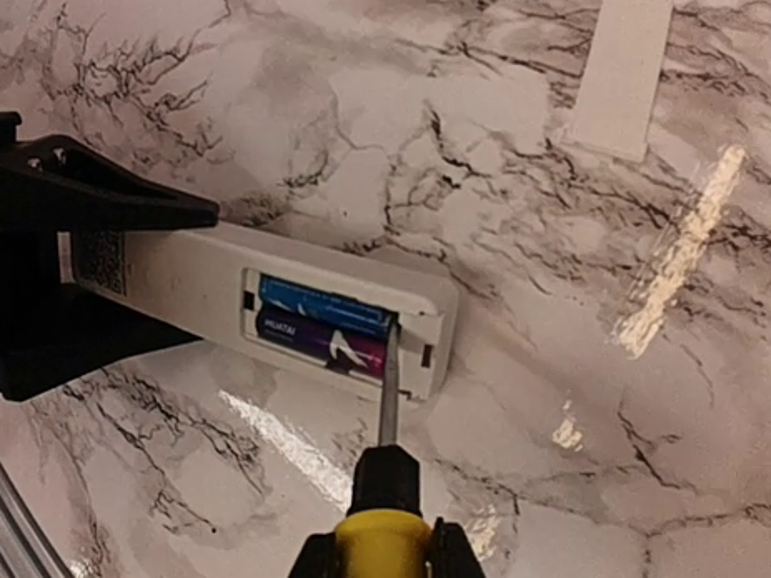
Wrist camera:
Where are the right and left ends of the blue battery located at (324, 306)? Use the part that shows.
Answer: (389, 325) and (258, 287)
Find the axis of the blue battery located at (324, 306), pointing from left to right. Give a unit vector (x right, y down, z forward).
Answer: x=0.92, y=0.24, z=-0.31
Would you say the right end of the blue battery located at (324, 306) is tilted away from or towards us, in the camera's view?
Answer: Towards
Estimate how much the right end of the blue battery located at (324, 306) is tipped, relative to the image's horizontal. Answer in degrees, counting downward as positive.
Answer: 16
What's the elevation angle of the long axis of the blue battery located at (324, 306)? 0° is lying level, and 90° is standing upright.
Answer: 5°
